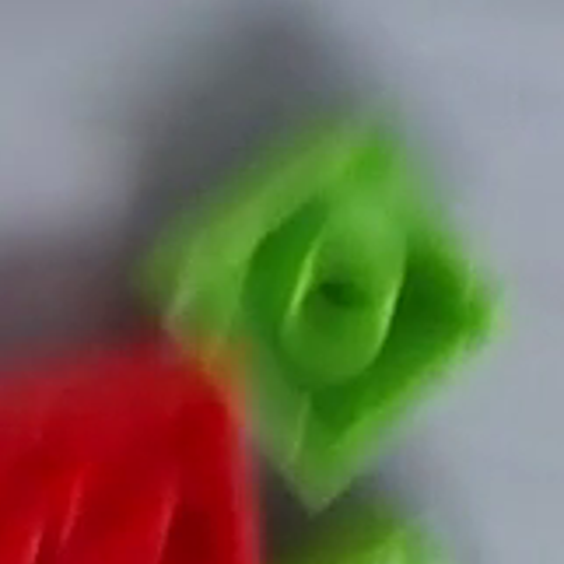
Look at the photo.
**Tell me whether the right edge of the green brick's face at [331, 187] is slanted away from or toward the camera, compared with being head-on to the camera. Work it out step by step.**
Normal (right, down, forward): [0.29, 0.13, -0.95]
Result: Away

